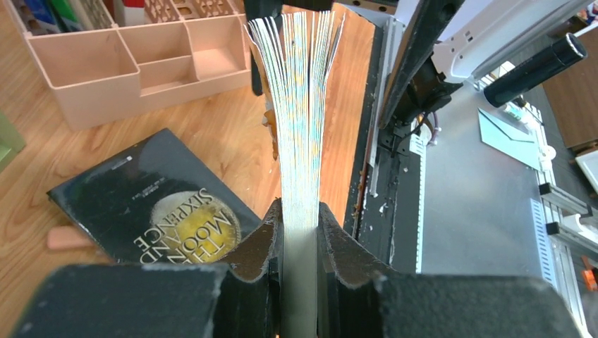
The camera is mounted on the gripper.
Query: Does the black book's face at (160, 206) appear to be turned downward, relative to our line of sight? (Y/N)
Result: N
